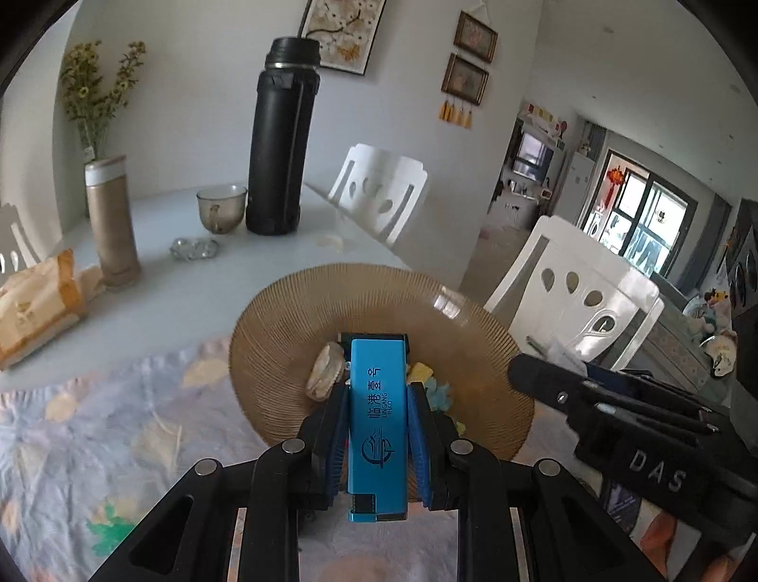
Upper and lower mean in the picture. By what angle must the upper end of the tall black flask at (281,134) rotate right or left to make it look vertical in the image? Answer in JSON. {"turn": "left", "degrees": 9}
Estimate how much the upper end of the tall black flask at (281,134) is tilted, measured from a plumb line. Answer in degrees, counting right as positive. 1
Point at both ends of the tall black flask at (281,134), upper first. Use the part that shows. (303,38) and (270,235)
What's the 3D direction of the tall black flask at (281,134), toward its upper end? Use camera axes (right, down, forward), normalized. (0.23, -0.83, -0.51)
